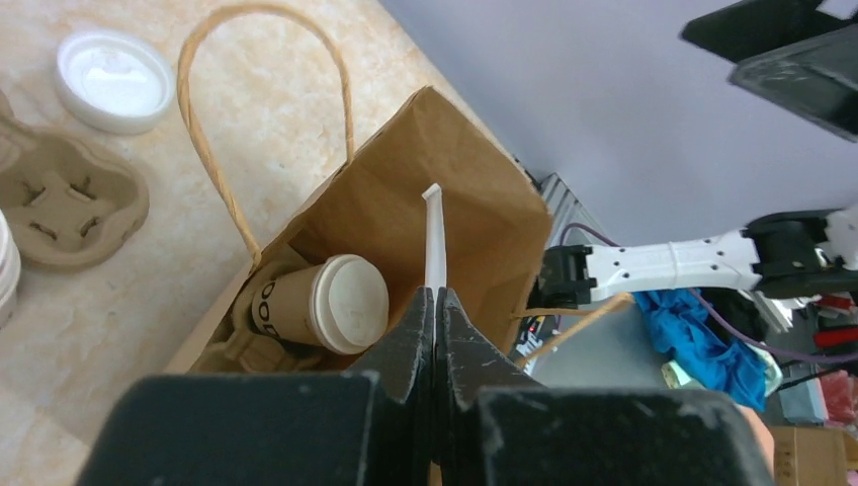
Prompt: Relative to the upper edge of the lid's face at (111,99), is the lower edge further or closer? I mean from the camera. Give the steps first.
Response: Normal (right, down, forward): [0.70, -0.27, -0.67]
Result: closer

